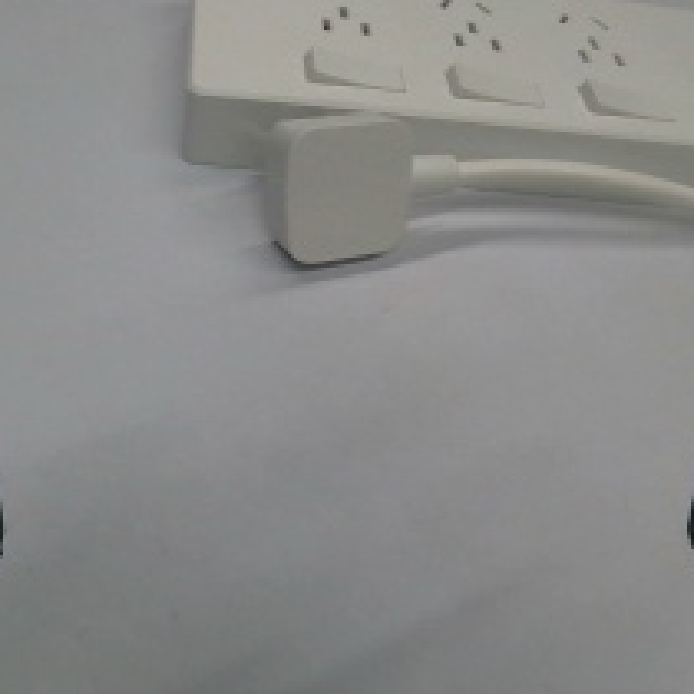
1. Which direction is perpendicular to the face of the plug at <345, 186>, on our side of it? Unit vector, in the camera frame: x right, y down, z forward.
(0.41, 0.42, -0.81)
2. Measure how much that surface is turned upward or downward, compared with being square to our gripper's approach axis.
12° downward
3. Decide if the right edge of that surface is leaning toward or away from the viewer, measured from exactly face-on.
away from the viewer
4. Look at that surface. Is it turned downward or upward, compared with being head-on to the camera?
downward
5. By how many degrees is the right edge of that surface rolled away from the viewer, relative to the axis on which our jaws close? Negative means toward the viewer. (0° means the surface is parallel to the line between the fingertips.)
21
